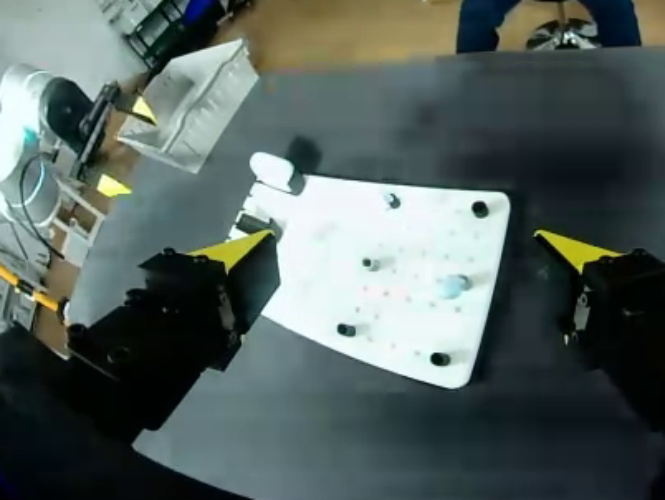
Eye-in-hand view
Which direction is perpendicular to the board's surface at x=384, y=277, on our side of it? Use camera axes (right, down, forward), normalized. [-0.53, -0.35, -0.77]
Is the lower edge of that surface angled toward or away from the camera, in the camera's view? Toward the camera.
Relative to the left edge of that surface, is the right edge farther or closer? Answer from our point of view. Closer.
